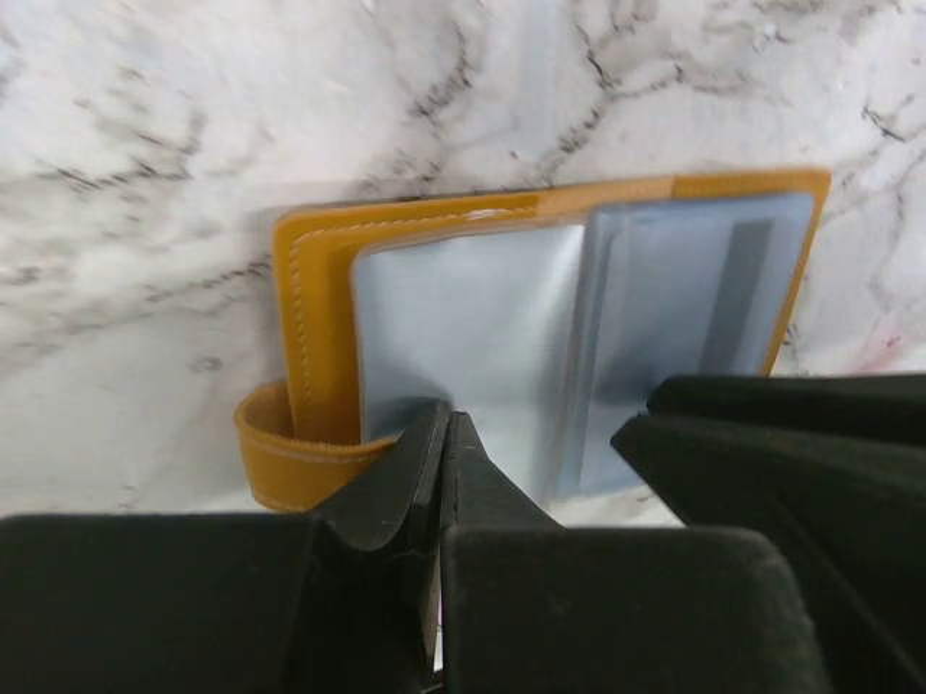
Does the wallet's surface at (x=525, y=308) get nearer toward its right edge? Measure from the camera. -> no
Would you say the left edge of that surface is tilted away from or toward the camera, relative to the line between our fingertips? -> toward
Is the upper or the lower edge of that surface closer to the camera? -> the upper edge
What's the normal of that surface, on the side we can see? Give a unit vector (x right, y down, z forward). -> (0.34, 0.42, -0.84)
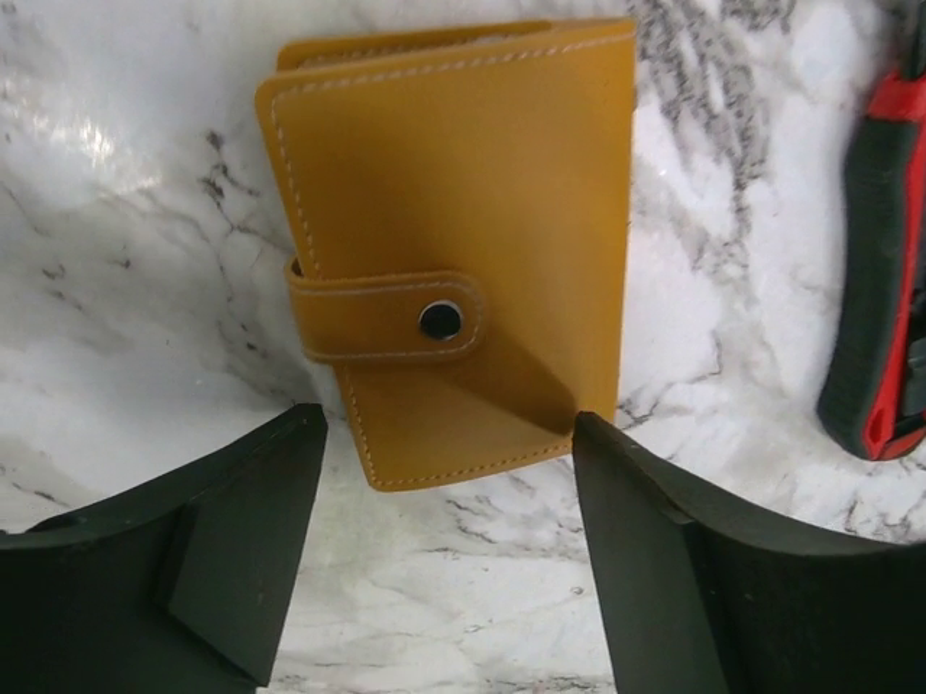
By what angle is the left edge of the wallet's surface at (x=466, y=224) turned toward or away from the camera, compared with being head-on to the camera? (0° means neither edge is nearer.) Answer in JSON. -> {"direction": "toward", "degrees": 13}
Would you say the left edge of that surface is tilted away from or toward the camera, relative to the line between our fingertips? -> toward
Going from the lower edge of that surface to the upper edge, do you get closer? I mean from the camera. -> yes
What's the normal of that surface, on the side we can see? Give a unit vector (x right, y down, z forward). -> (0.21, 0.49, -0.85)
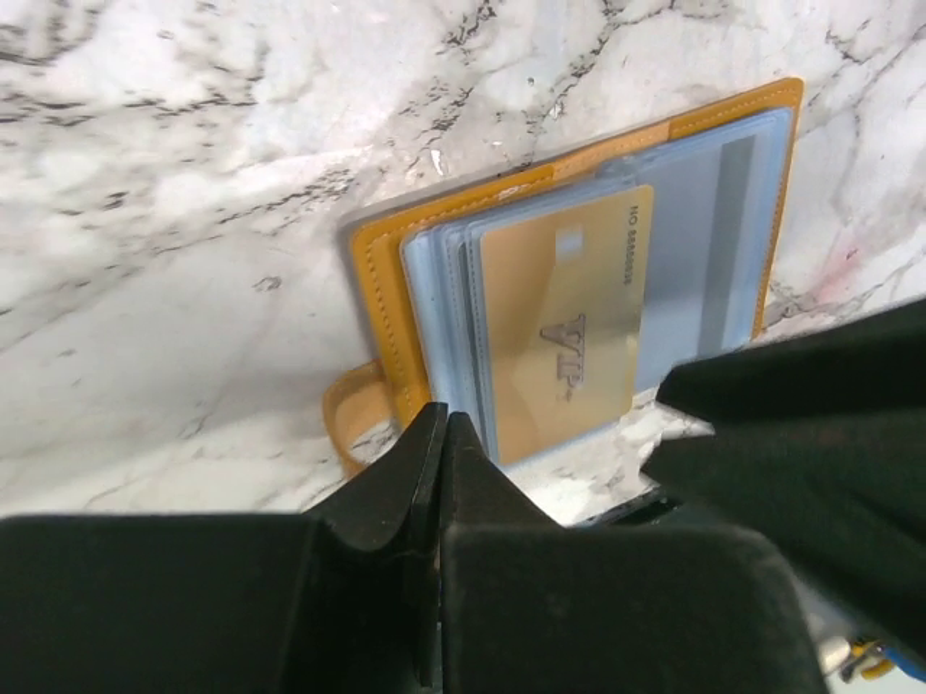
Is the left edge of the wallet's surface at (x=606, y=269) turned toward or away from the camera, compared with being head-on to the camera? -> toward
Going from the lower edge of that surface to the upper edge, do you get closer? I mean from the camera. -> yes
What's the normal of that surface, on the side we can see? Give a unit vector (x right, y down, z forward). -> (0.48, 0.45, -0.75)
